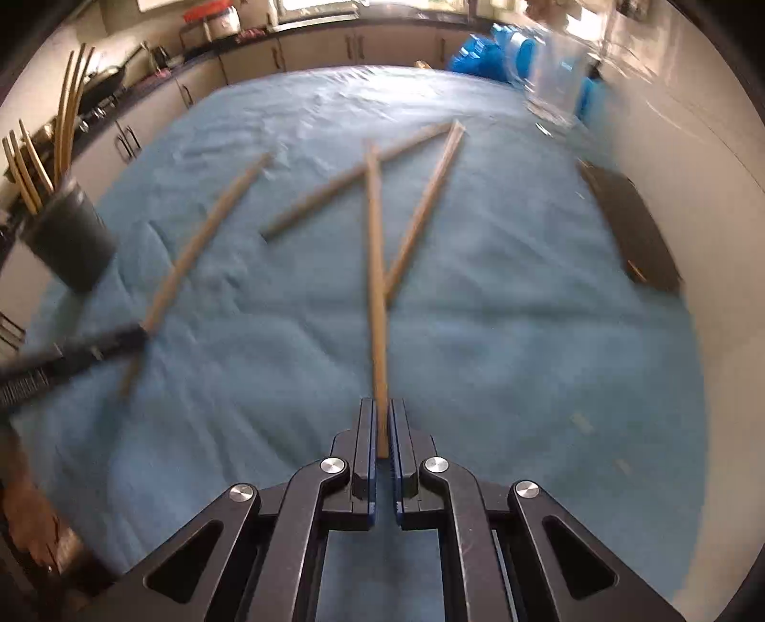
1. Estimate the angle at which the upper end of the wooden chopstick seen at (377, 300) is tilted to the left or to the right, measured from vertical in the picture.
to the left by 2 deg
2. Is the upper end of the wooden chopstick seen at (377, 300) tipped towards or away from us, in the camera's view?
away from us
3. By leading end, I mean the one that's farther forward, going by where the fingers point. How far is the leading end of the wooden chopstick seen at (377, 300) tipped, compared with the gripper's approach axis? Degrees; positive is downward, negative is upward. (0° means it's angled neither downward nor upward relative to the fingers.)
-50
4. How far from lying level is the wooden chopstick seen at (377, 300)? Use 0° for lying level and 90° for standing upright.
1 deg
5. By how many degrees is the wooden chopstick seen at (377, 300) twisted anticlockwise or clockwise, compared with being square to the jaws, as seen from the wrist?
anticlockwise by 2 deg
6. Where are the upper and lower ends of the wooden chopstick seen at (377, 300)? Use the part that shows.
(371, 143) and (383, 458)
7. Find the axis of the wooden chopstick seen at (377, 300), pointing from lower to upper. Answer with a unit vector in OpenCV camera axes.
(-0.04, -0.87, 0.49)
